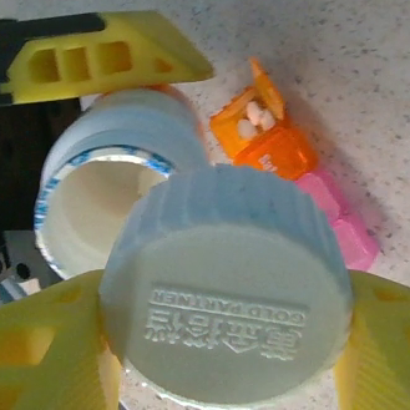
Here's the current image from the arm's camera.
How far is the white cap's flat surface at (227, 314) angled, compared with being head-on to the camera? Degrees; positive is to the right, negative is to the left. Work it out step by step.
Normal (right, down, forward): (-0.07, 0.47, -0.88)
Result: -2

